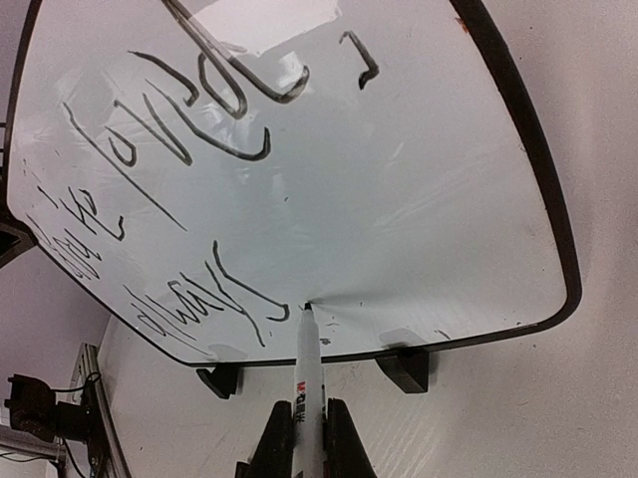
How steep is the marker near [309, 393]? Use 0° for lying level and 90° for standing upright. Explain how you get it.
Ends: lower [308, 477]; upper [310, 309]
Axis, upper to lower (right, down, forward): x=0.02, y=0.32, z=-0.95
Up: x=-0.66, y=-0.37, z=-0.66
Result: 29°
